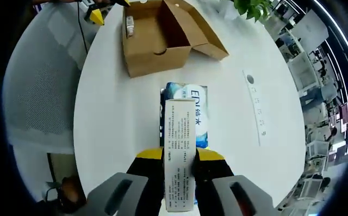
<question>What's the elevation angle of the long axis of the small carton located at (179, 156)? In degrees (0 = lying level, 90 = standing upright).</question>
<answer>1°</answer>
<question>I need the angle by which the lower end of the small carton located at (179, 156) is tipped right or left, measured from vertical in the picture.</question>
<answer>1° right</answer>
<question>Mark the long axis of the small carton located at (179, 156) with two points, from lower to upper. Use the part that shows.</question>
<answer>(180, 211) and (178, 98)</answer>
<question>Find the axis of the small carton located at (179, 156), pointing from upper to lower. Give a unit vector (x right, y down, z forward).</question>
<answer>[0.00, 0.98, -0.22]</answer>
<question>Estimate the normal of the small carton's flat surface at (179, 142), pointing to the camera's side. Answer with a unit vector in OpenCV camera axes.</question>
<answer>[0.00, -0.23, -0.97]</answer>
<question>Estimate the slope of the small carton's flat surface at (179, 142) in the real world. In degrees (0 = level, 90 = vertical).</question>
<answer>10°</answer>
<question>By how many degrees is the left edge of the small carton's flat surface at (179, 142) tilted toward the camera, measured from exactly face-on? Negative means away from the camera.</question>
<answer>2</answer>
